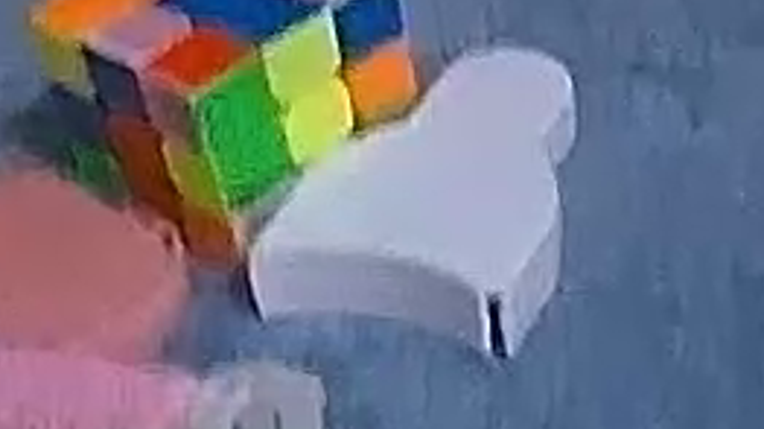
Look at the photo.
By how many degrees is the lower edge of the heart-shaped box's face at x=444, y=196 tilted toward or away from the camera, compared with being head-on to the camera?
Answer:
toward the camera by 50°
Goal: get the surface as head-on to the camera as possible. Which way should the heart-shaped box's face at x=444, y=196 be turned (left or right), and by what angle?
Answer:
turn it right by 6°
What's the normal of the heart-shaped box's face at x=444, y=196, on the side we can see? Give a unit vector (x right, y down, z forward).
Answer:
[-0.10, -0.76, -0.64]
